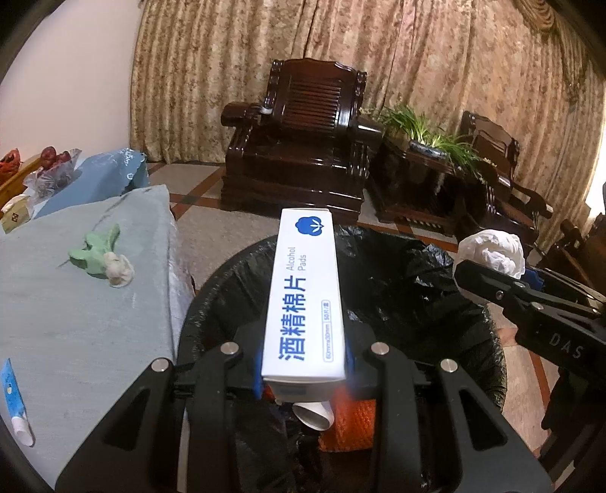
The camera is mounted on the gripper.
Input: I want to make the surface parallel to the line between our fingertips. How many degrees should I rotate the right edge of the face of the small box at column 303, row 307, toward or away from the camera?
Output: Turn it 2 degrees toward the camera.
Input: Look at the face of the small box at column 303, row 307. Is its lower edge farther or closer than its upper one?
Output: Closer.
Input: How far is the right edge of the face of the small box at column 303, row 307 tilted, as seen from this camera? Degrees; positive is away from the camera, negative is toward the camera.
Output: 3
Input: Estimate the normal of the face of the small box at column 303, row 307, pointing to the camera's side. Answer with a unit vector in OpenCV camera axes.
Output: (0.04, -0.72, -0.69)
